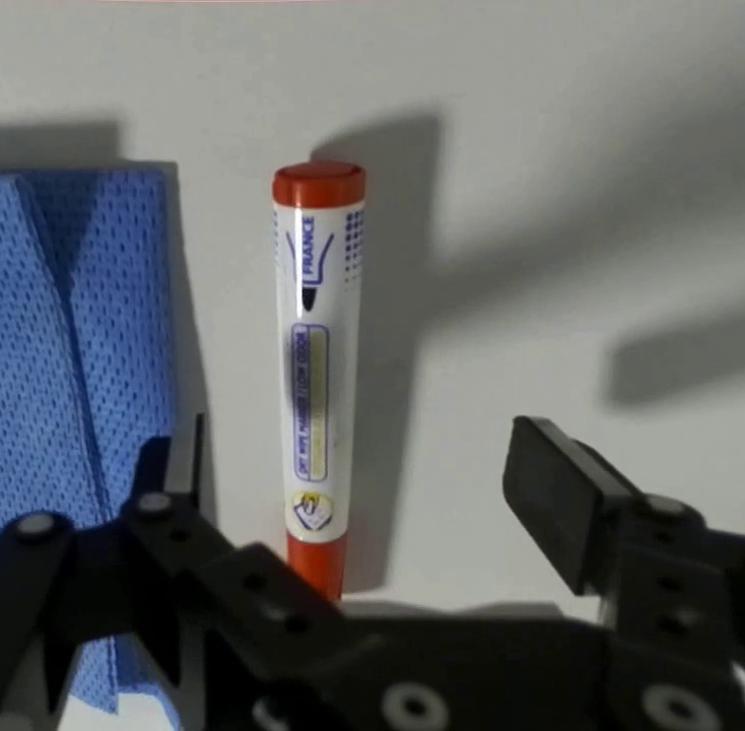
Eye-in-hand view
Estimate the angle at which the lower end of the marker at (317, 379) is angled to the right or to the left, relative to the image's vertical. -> 0°
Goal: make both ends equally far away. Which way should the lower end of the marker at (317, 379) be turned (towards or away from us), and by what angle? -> turn it 32° towards us
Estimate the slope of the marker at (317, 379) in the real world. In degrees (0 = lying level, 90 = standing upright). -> 2°
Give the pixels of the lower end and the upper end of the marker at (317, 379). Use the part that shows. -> (316, 599) and (319, 161)
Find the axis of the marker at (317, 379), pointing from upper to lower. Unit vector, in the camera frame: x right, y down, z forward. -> x=-0.04, y=0.88, z=0.47
